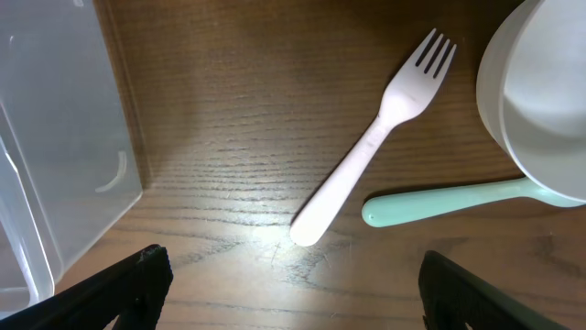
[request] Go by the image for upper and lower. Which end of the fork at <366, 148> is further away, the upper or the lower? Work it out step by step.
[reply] Ends: lower <294, 242>; upper <450, 38>
Axis, upper to lower (right, down, forward): [-0.52, 0.78, 0.36]
Result: lower
